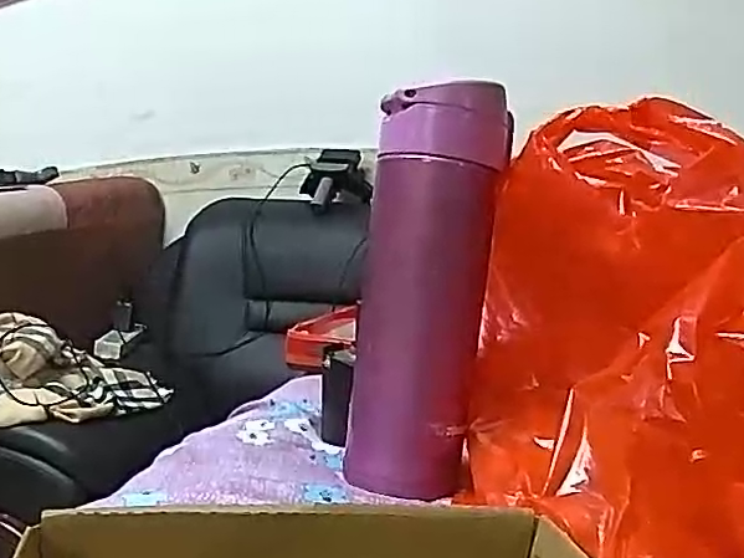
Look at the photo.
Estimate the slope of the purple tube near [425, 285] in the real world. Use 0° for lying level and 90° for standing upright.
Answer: 81 deg
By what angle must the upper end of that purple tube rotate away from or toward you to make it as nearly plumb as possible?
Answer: Turn it 9 deg toward me
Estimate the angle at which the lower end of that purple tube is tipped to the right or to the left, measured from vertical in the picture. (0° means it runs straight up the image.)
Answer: 6 deg left
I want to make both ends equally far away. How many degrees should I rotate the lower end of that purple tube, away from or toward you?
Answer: Turn it 1 deg away from me
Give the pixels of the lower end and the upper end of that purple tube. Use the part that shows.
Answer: [401, 496] and [444, 76]
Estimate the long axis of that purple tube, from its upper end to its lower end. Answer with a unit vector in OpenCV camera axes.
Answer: [-0.10, 1.00, -0.01]
